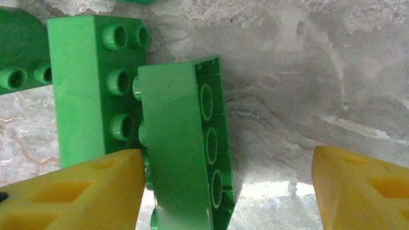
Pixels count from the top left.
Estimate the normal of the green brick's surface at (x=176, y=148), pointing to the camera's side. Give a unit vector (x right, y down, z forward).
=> (-0.27, 0.27, -0.93)
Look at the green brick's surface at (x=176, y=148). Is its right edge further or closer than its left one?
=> closer
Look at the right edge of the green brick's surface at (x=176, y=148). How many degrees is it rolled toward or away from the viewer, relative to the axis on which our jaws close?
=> toward the viewer by 11°
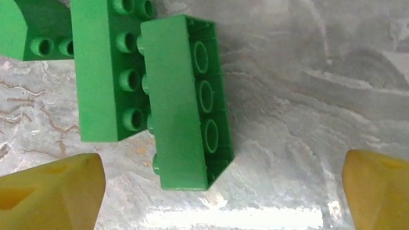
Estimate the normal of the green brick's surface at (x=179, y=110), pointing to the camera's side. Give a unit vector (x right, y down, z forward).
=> (-0.34, 0.21, -0.92)
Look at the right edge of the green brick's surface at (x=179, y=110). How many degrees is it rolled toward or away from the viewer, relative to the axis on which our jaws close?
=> toward the viewer by 17°
